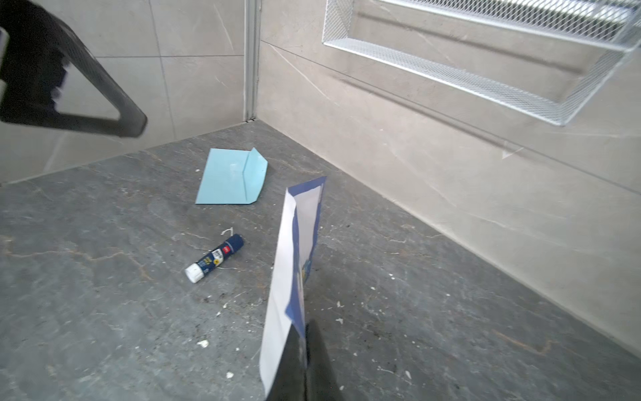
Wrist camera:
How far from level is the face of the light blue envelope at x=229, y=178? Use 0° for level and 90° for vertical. 2 degrees.
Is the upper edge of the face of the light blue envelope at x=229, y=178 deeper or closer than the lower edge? Deeper.
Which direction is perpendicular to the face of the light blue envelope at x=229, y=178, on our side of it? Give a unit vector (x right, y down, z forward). [0.18, -0.75, -0.64]
